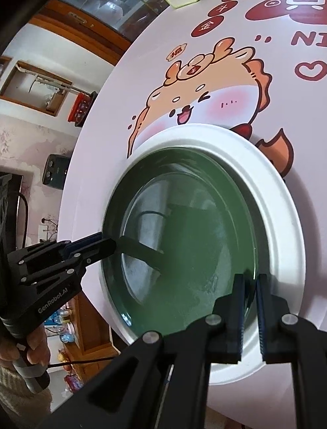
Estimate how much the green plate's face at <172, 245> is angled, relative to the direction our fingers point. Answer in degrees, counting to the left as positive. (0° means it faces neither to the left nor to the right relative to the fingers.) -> 21
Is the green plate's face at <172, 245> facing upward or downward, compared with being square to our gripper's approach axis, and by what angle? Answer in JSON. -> {"direction": "up", "degrees": 17}
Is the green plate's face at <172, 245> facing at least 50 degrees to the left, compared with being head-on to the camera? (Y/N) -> N
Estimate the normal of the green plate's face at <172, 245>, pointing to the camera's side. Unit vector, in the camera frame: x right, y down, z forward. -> (-0.70, -0.09, -0.71)
